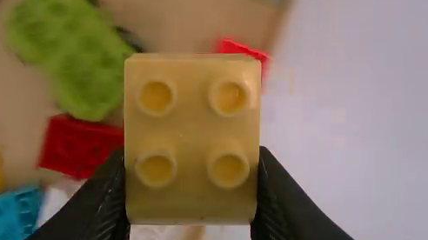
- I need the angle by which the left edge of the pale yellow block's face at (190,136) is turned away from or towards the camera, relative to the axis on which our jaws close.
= 1 deg away
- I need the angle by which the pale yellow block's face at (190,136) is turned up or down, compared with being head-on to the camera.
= 16 deg down
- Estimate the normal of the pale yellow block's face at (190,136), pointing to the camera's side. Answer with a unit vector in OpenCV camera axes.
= (0.06, 0.22, -0.97)
